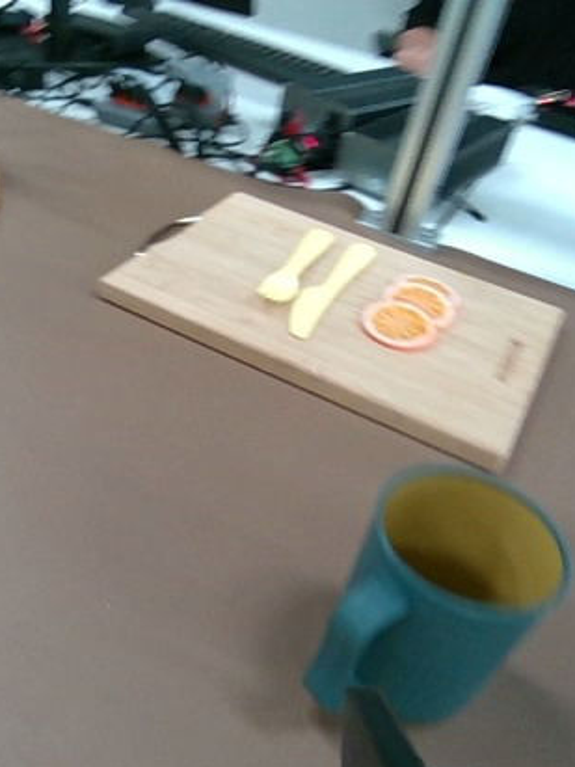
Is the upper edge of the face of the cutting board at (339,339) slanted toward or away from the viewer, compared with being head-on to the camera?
Away
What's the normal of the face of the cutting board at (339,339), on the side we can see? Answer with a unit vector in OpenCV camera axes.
[0.20, -0.78, -0.59]
